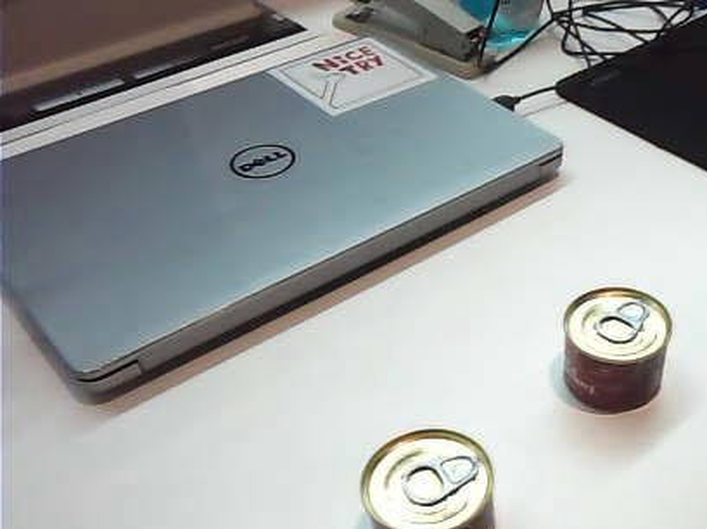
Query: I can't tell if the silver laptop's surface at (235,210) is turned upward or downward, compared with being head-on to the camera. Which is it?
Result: upward
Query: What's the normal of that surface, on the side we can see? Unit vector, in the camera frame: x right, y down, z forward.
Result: x=-0.15, y=-0.78, z=-0.60
